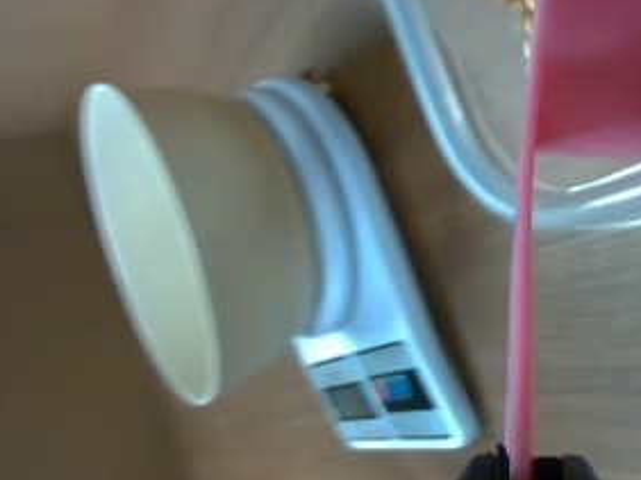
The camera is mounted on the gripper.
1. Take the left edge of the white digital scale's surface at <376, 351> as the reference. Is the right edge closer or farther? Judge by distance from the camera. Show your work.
Normal (right, down, forward): [-0.84, 0.38, -0.40]
Result: closer
